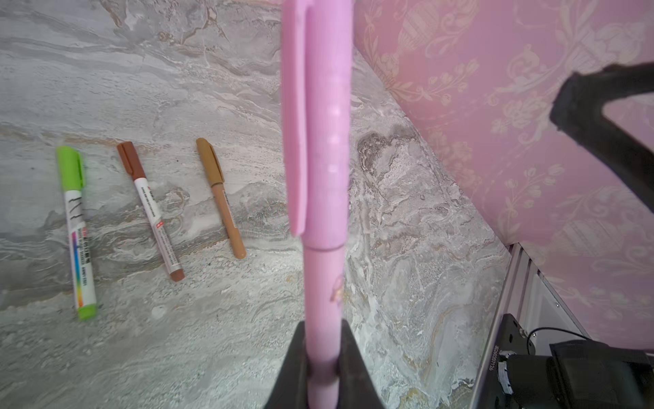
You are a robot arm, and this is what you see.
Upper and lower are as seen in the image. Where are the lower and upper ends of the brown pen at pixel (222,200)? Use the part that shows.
(241,259) and (202,137)
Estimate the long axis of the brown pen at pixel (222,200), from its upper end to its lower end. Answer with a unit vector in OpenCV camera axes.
[0.41, 0.89, -0.22]
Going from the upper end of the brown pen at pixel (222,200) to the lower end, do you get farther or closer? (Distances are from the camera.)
closer
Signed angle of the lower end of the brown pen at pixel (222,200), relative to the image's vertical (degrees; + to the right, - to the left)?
18
